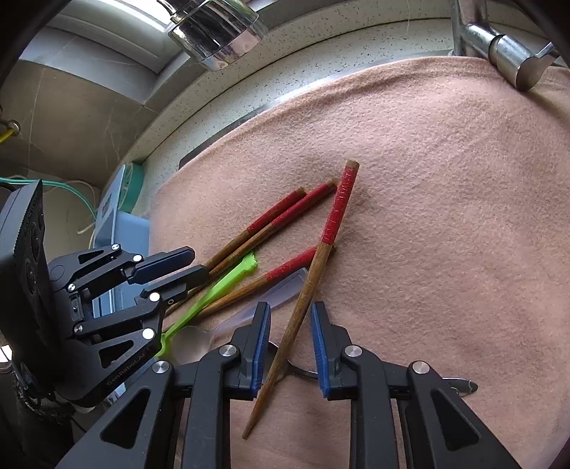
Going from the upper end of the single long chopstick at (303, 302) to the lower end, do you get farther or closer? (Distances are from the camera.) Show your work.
Ends: lower (245, 438); upper (353, 160)
Axis, upper to lower (right, down, forward): (-0.32, 0.94, 0.08)
Result: Farther.
